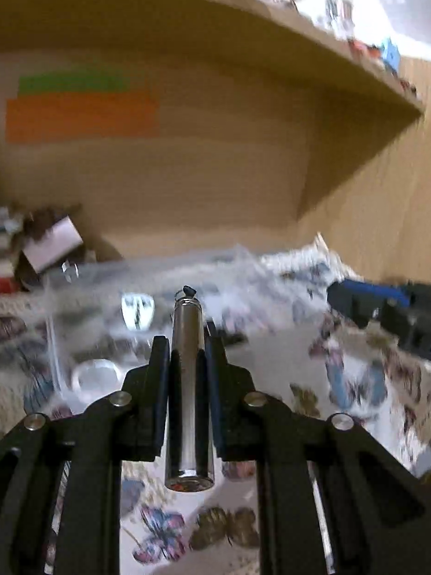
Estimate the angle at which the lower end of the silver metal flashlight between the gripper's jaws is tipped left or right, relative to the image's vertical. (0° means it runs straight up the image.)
1° right
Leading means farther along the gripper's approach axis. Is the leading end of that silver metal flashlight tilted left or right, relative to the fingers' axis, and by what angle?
0°
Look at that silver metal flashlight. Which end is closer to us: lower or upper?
lower
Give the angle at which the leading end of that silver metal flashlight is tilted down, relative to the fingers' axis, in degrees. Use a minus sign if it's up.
-18
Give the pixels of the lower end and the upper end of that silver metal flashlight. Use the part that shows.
column 191, row 492 and column 188, row 286
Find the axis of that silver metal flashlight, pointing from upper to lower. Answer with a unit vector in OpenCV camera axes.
x=0.09, y=0.59, z=-0.80
